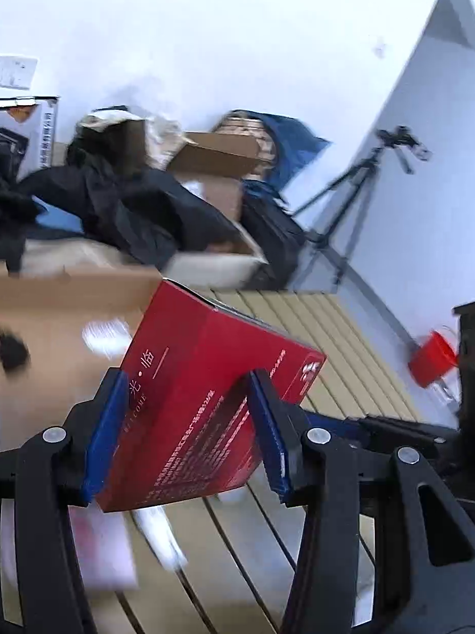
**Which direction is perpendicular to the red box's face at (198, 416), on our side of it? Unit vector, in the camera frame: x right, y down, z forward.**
x=0.64, y=0.36, z=-0.68

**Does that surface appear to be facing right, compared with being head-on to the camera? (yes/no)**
Yes.

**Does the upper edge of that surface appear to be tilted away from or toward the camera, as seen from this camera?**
Toward.

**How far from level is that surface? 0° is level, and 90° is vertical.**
62 degrees.

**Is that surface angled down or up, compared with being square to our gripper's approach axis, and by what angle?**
5 degrees down.

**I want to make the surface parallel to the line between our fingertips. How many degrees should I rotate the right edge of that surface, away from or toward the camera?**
Turn it 31 degrees toward the camera.

